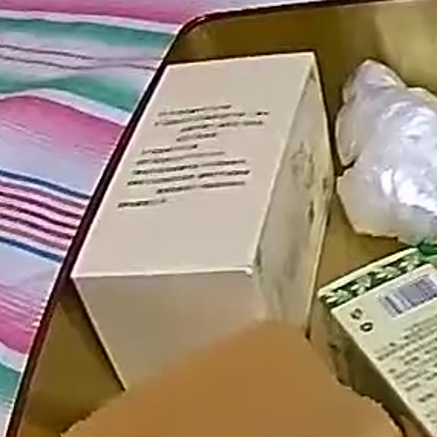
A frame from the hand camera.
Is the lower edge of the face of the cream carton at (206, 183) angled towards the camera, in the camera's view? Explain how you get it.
Normal (right, down, forward): (-0.26, -0.76, -0.60)
Result: Yes
